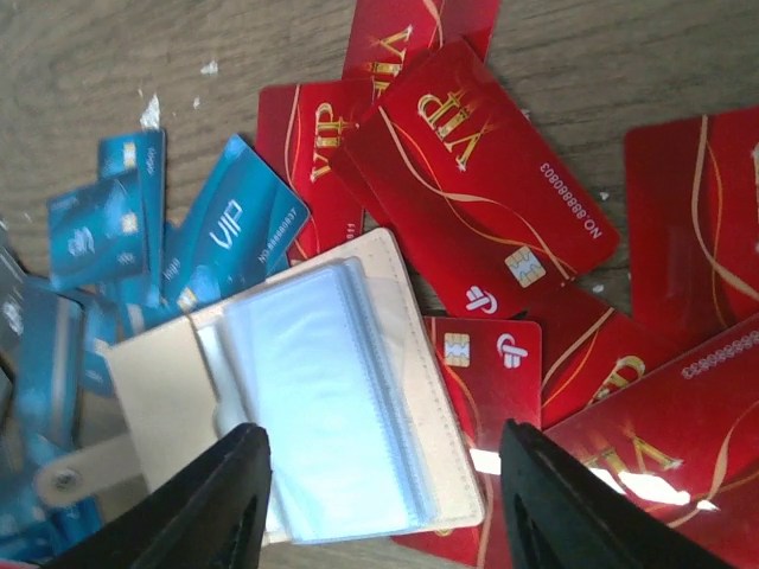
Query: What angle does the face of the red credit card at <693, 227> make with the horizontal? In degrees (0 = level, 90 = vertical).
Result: 0 degrees
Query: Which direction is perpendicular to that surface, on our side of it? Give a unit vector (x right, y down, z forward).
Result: x=-0.45, y=0.03, z=-0.89
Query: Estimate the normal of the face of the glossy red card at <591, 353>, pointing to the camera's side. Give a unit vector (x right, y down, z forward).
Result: x=-0.44, y=0.03, z=-0.90
